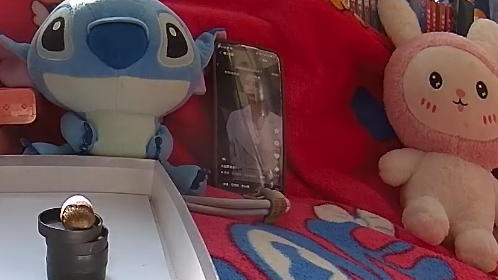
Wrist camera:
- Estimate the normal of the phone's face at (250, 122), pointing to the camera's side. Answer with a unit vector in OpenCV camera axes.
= x=0.37, y=-0.17, z=-0.91
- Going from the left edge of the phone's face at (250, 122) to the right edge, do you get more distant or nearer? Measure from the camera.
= more distant
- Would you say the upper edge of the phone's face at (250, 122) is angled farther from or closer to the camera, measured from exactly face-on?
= farther
